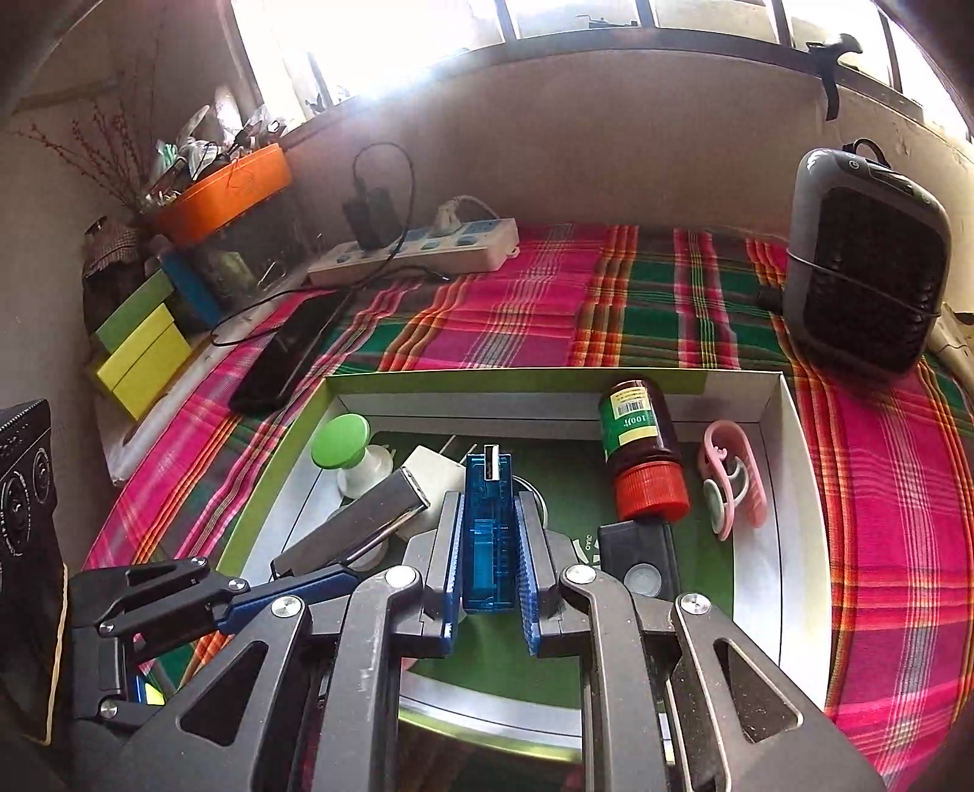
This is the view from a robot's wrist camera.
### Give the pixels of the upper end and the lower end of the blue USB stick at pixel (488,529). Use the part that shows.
(489,445) and (487,613)

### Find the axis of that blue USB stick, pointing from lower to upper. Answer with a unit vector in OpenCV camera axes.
[0.01, -0.84, 0.54]

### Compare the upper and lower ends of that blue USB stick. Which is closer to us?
the lower end

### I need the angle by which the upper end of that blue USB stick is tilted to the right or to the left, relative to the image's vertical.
1° to the right

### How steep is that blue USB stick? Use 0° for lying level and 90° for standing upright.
12°

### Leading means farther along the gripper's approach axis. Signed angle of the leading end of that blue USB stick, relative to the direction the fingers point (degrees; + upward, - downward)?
44

